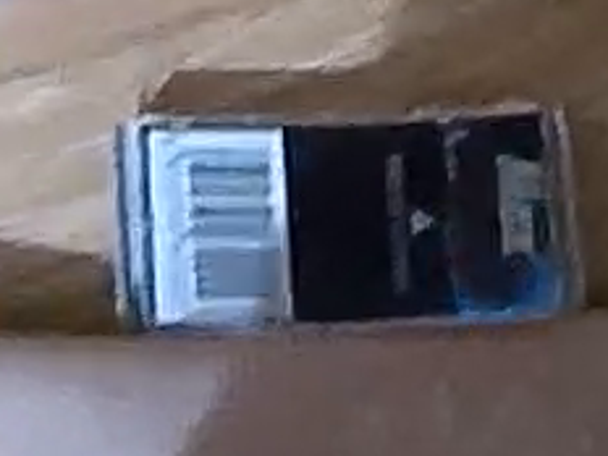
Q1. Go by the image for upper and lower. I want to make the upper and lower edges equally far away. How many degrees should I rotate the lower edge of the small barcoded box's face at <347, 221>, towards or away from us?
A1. Turn it towards us by 6°

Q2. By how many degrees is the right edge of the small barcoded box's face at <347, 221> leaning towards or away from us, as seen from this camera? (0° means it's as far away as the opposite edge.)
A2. Away by 4°

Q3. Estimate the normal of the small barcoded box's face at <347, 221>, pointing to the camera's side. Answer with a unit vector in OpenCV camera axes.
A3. x=0.05, y=0.11, z=-0.99

